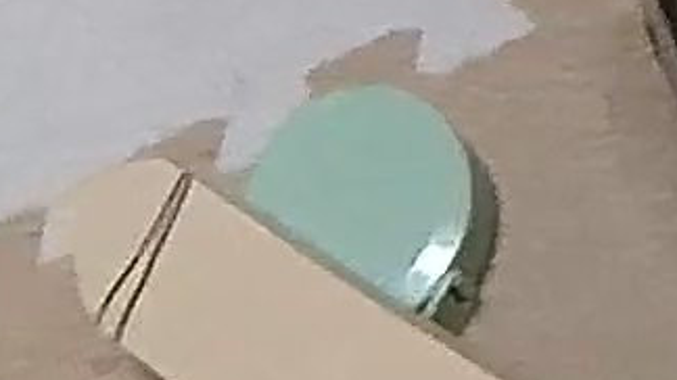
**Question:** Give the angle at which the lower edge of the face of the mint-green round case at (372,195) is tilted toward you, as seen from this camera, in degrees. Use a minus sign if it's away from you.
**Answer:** 28

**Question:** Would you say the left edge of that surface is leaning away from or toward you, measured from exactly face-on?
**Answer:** away

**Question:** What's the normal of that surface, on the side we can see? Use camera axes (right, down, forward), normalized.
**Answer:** x=-0.39, y=-0.44, z=-0.81

